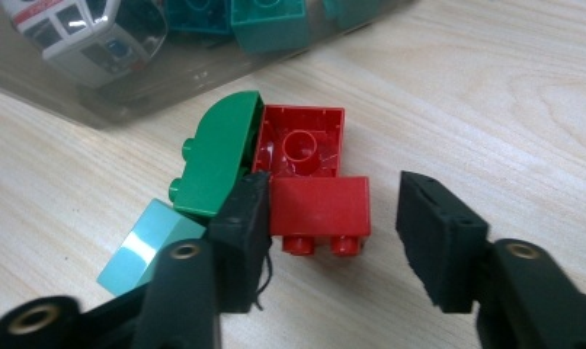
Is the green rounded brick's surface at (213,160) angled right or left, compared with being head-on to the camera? Left
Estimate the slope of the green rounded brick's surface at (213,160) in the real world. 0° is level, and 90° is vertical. 1°
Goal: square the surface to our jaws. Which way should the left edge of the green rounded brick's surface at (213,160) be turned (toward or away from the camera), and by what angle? Turn it 7° toward the camera
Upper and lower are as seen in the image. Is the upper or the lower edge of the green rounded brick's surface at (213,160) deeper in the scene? Upper
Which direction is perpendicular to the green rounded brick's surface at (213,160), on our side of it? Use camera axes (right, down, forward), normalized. (-0.16, -0.32, -0.93)
